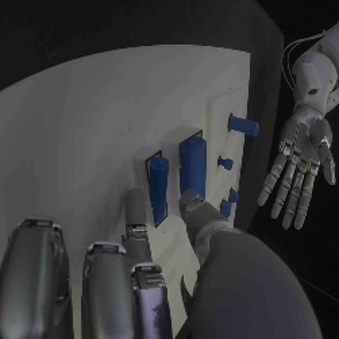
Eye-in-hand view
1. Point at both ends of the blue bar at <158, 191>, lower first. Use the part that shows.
<159, 224> and <158, 157>
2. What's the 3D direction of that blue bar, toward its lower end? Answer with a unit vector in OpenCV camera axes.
(-0.03, 0.84, 0.54)
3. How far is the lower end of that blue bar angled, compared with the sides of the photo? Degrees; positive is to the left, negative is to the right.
-1
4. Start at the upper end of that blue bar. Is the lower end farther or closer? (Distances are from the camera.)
Farther.
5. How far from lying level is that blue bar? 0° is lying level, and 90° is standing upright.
10°.
